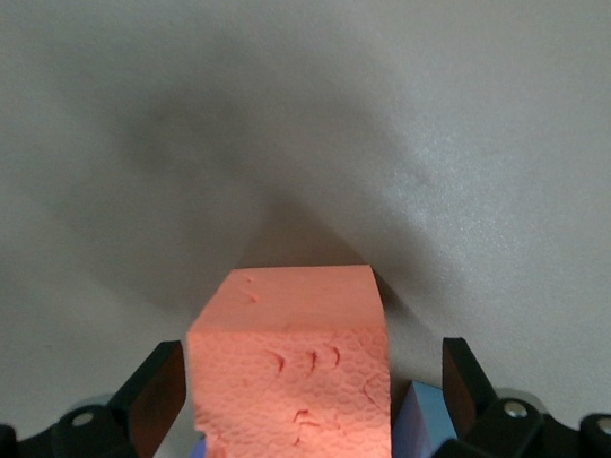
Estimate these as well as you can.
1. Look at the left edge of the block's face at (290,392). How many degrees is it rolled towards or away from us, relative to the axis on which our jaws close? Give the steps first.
Normal (right, down, forward): (-0.09, 0.20, -0.98)
Line between the fingertips: (1.00, -0.01, -0.08)
Result: Away from us by 1 degree
